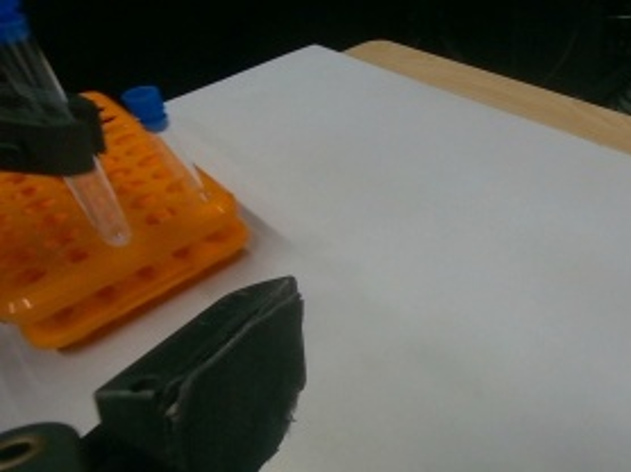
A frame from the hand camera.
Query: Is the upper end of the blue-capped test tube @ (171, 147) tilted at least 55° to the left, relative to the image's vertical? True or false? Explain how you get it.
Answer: Ends: upper (136, 87); lower (202, 201)
Result: False.
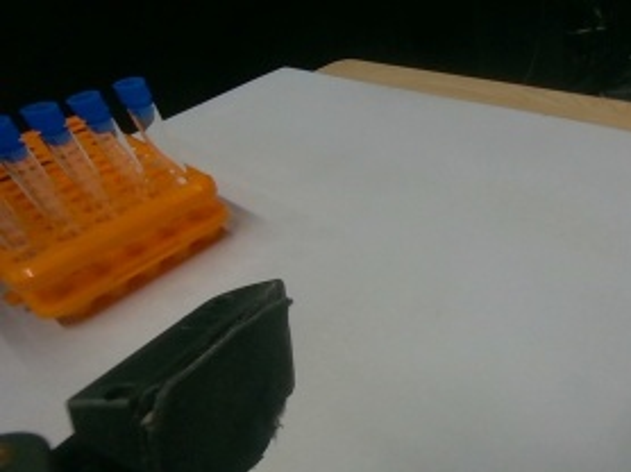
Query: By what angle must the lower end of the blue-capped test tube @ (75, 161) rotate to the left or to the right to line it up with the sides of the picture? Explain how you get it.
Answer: Ends: lower (111, 214); upper (33, 103)
Result: Turn it 35° to the left.
